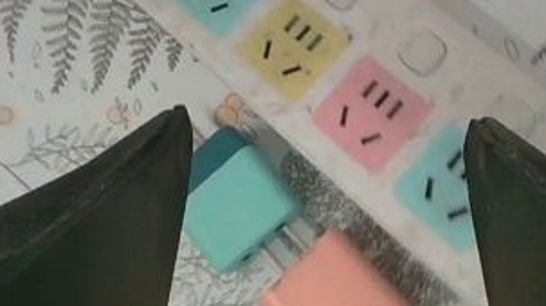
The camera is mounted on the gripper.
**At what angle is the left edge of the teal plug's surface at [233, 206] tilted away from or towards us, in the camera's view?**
15° away from us.

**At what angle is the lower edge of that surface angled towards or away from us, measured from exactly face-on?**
0°.

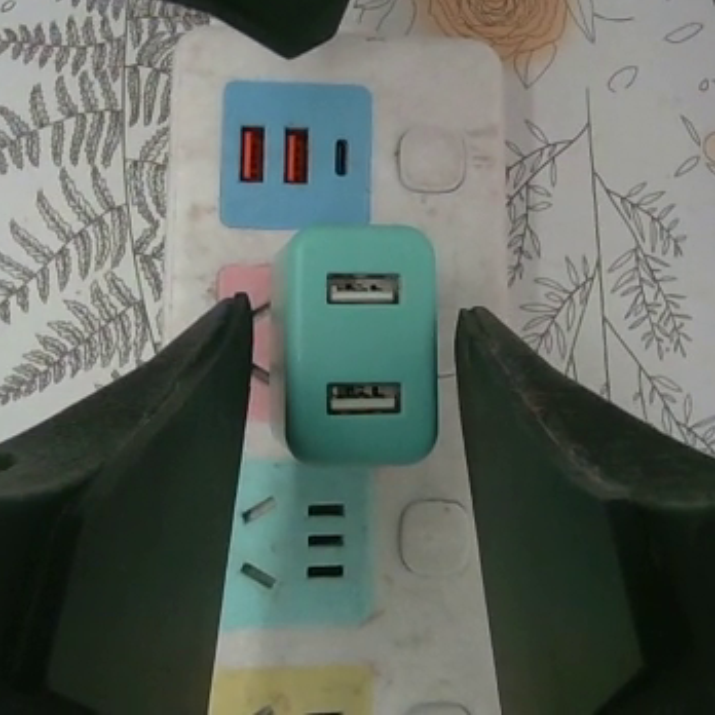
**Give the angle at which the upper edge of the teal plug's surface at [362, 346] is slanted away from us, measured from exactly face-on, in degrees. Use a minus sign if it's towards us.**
1

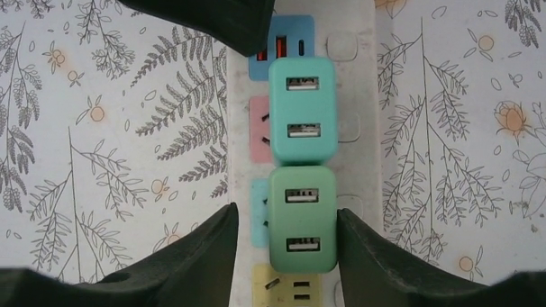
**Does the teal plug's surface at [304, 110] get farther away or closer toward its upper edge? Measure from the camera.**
Farther away.

